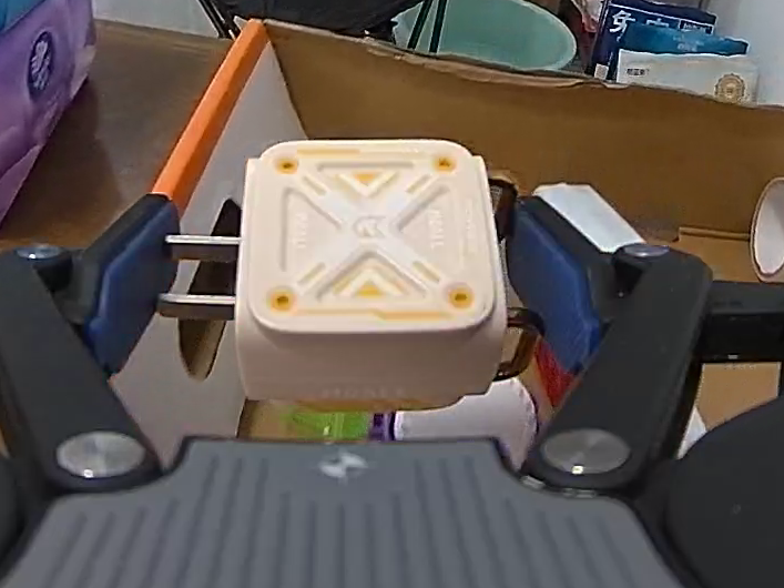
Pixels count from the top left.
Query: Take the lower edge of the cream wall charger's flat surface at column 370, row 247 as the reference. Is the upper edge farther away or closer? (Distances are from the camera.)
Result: Farther away.
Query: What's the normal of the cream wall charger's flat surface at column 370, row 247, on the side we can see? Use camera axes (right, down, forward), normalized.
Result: [0.01, -0.52, -0.85]
